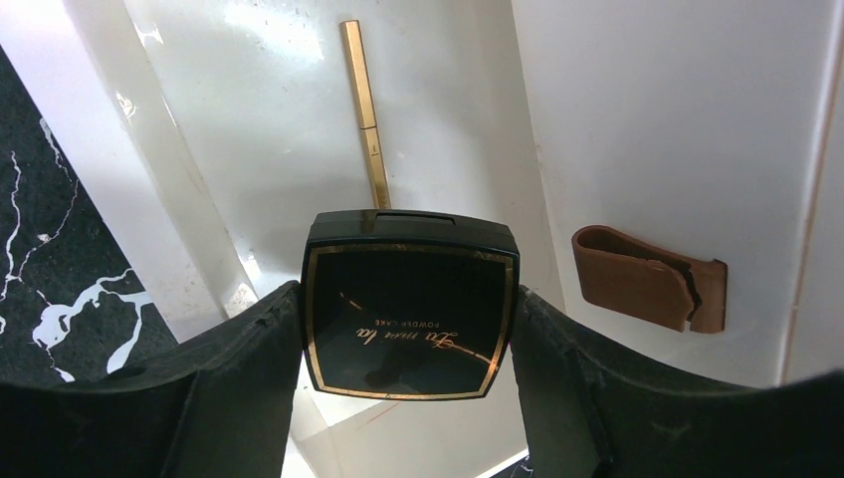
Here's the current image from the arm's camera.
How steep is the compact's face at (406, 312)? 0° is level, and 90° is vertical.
21°

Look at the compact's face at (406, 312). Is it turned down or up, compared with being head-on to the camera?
Down

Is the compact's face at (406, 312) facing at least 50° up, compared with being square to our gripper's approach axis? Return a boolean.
False

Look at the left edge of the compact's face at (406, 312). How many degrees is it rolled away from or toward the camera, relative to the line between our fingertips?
Toward by 1°

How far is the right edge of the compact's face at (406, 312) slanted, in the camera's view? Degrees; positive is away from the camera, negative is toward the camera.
0

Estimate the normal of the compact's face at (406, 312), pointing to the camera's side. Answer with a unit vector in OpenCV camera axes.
x=0.03, y=0.37, z=-0.93

